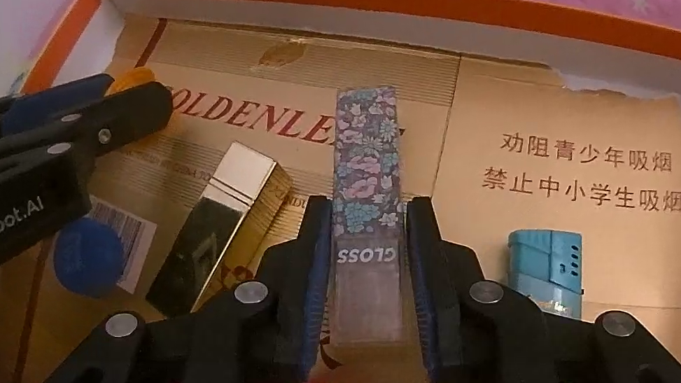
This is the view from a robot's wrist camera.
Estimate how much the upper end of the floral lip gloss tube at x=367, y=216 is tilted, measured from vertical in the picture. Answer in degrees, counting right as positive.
1

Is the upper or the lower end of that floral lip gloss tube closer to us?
lower

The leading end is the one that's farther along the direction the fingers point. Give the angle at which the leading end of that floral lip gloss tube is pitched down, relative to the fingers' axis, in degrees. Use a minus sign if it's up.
-41

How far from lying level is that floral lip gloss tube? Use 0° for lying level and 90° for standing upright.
2 degrees

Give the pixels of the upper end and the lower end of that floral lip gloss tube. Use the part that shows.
x=370, y=86 and x=364, y=346

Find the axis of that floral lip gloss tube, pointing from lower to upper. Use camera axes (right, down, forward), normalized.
x=0.05, y=-0.93, z=0.36

